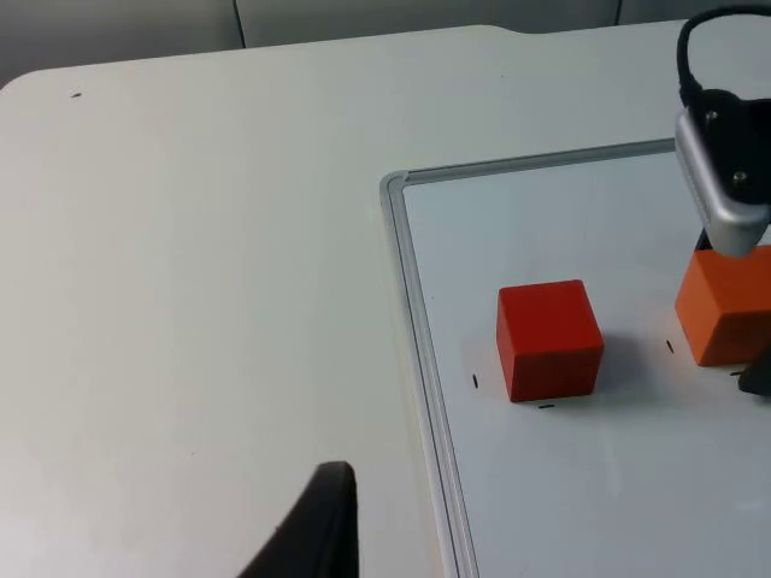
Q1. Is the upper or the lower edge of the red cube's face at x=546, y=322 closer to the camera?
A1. The lower edge.

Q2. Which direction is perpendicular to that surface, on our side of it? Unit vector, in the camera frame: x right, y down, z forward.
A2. (-0.11, -0.67, -0.73)

